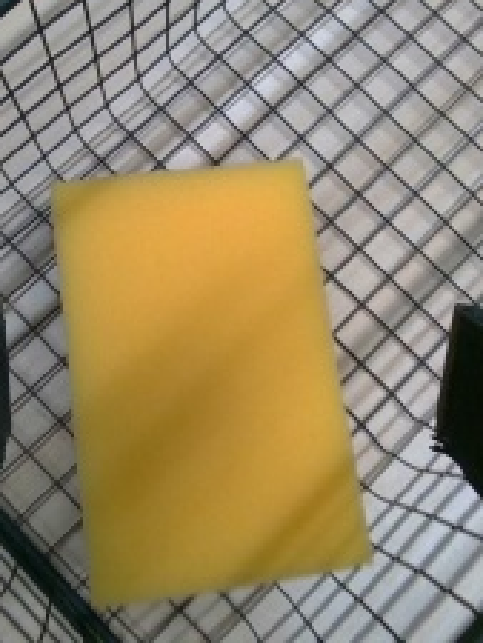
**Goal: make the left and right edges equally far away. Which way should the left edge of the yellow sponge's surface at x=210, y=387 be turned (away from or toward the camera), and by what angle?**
turn it away from the camera by 5°

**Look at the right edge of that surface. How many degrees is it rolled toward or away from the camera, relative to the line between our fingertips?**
away from the camera by 1°

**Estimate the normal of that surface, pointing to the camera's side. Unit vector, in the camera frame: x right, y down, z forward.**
(0.13, -0.13, -0.98)

